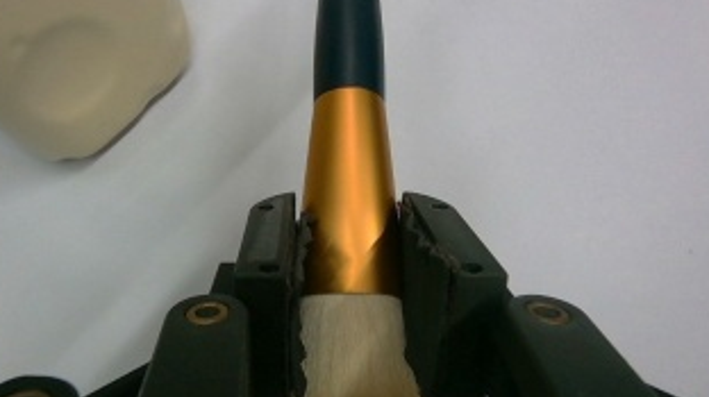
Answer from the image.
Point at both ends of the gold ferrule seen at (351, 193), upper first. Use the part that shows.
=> (345, 88) and (356, 295)
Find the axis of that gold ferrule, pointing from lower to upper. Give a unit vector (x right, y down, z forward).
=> [-0.05, -0.90, 0.42]
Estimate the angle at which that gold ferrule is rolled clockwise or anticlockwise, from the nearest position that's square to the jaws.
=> Anticlockwise by 1°.
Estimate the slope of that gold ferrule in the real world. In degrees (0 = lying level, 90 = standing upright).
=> 5°.
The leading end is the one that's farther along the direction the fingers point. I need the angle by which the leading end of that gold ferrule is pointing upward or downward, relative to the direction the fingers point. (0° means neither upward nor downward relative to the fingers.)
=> Up by 50°.
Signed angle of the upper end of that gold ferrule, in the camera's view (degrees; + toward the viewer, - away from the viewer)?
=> -27
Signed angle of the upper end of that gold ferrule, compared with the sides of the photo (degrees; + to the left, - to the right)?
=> 3
